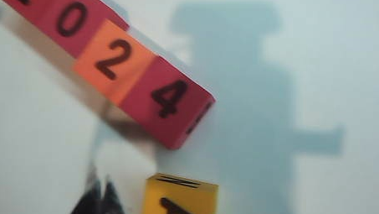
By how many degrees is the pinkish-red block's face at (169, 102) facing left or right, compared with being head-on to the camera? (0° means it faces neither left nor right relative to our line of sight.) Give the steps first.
Normal (right, down, forward): x=-0.10, y=-0.03, z=-0.99
Result: 9° left.
